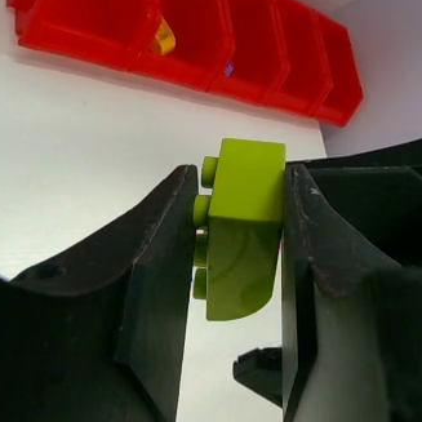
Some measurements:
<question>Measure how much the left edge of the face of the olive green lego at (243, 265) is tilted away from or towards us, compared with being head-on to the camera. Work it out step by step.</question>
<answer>Normal (right, down, forward): x=-0.10, y=0.67, z=-0.73
Result: away from us by 4°</answer>
